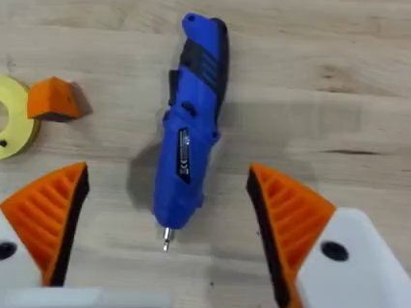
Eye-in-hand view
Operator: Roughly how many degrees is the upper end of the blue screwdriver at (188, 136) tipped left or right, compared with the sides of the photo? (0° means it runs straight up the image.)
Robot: right by 12°
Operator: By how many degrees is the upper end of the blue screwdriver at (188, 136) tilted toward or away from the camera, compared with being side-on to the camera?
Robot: away by 3°
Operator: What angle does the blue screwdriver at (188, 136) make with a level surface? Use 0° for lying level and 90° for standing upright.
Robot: 2°
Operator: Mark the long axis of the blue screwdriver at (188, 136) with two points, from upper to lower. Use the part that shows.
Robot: (213, 16) and (165, 250)
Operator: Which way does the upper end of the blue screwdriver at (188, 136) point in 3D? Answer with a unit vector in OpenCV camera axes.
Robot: x=0.20, y=-0.98, z=0.00
